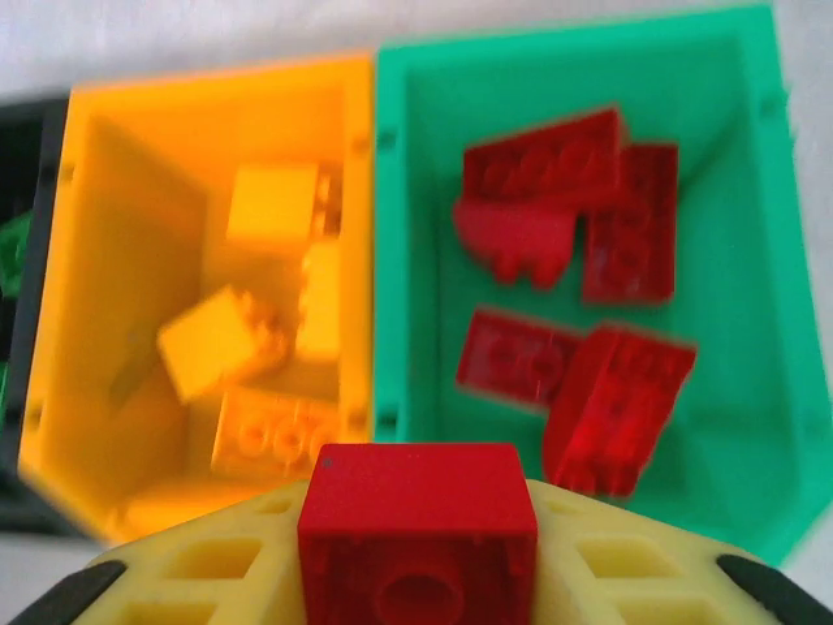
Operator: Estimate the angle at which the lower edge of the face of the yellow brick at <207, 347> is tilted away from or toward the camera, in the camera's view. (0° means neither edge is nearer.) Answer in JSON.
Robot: {"direction": "toward", "degrees": 8}
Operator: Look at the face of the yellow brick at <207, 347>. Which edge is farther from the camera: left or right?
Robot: Left
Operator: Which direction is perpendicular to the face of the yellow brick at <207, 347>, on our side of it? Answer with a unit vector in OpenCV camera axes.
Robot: [-0.16, -0.17, -0.97]
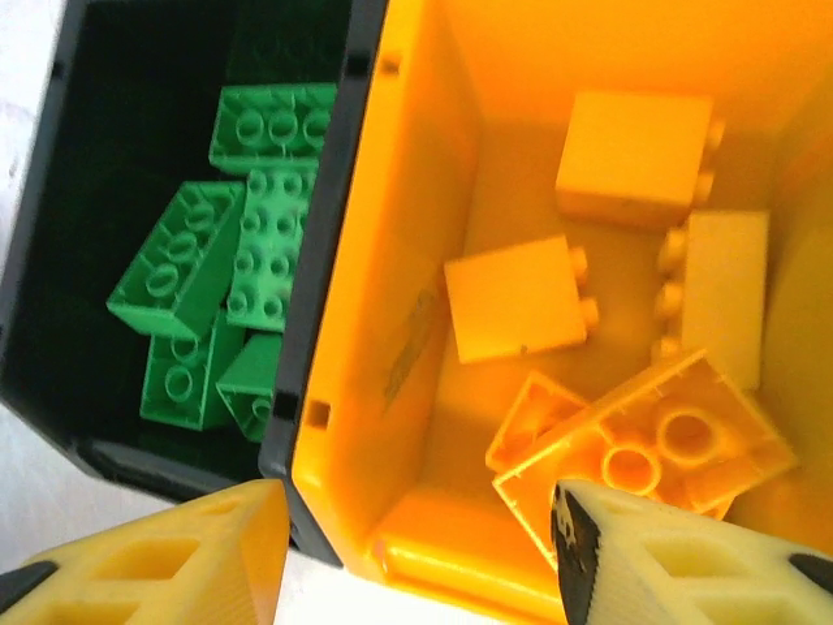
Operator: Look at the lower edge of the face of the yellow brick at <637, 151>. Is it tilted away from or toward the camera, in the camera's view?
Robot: Toward
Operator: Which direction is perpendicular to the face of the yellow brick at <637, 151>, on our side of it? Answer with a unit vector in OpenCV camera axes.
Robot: [-0.33, -0.11, -0.94]
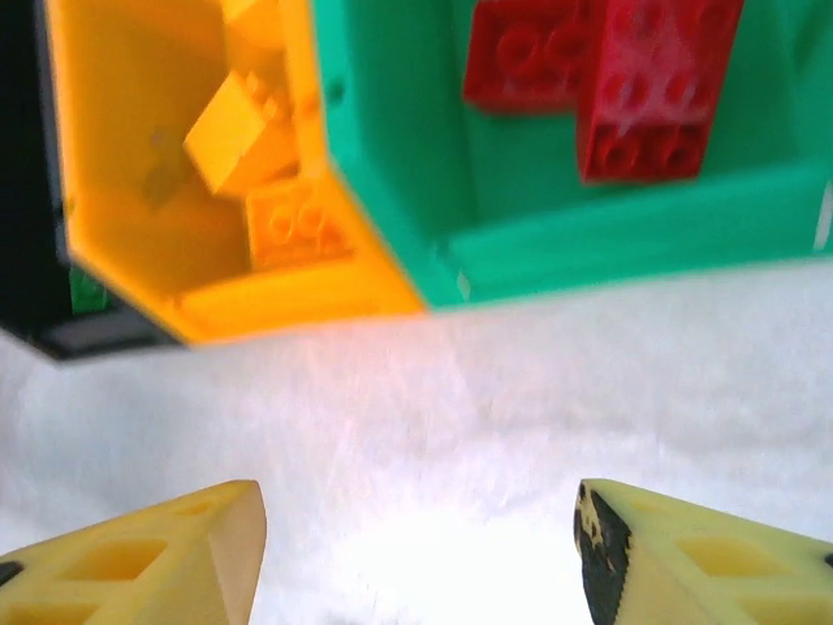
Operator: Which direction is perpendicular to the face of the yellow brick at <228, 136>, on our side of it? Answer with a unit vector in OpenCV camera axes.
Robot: [-0.45, 0.02, -0.89]
